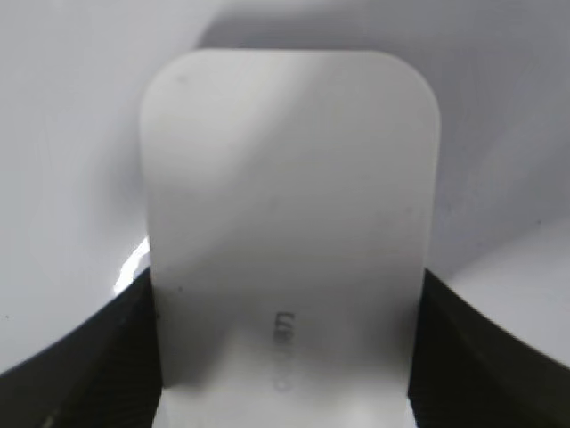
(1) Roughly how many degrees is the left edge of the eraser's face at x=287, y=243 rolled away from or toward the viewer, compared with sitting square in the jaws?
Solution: 4 degrees away from the viewer
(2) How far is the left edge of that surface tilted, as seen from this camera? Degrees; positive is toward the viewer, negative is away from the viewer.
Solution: -2
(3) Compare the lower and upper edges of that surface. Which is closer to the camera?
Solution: the upper edge
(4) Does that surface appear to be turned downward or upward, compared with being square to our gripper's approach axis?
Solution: upward
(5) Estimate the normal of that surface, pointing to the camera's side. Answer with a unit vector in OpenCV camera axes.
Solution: (-0.04, 0.28, -0.96)
